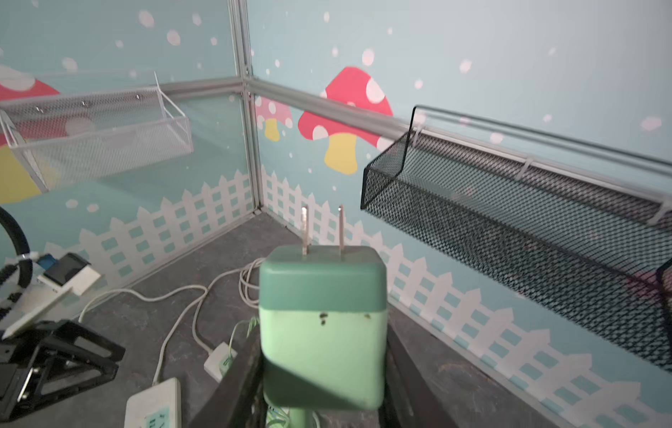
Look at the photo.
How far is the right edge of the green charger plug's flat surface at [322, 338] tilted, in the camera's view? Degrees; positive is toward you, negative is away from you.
4
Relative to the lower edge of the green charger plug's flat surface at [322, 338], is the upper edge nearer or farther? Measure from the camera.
nearer
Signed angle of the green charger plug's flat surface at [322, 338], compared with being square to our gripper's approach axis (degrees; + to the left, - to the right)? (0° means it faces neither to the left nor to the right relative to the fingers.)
5
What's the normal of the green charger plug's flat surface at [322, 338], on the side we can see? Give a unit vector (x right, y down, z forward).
(-0.01, 0.09, -1.00)
